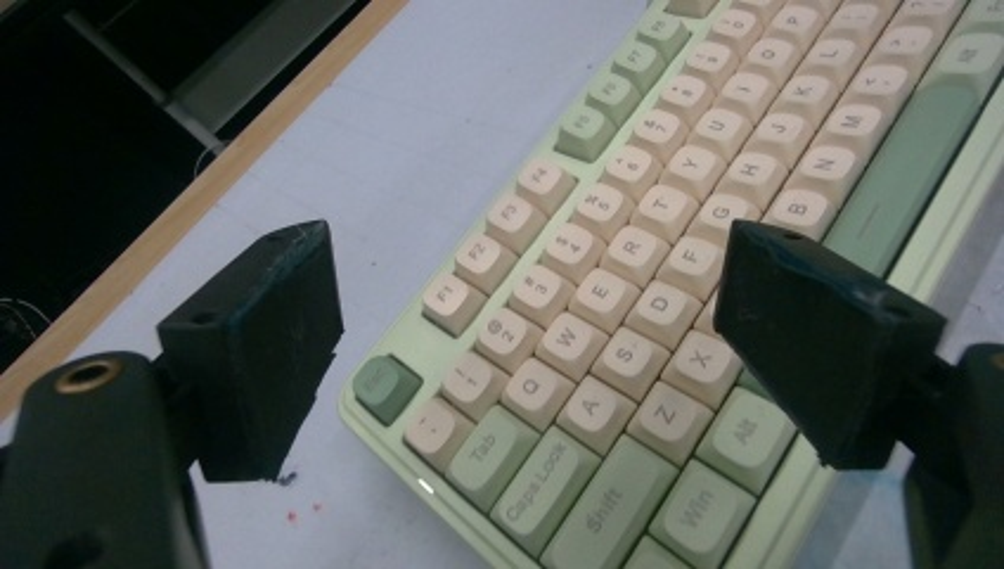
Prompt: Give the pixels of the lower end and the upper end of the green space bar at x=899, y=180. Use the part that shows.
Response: x=847, y=262 and x=961, y=84

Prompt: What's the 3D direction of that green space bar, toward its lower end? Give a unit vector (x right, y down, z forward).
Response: (-0.62, 0.75, -0.21)

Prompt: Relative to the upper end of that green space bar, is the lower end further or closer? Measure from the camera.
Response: closer

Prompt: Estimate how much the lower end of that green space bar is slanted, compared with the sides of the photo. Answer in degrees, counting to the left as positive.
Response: 33

